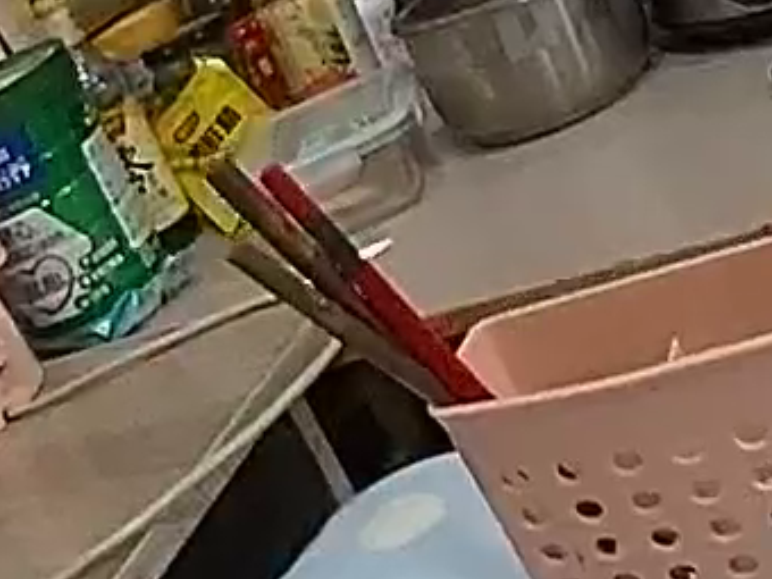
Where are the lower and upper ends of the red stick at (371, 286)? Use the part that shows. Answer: (481, 404) and (264, 166)
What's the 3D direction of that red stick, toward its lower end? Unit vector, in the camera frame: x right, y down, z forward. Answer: x=0.67, y=0.72, z=0.20
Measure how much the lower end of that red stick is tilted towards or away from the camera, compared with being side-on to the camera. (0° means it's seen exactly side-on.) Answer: 11 degrees away.
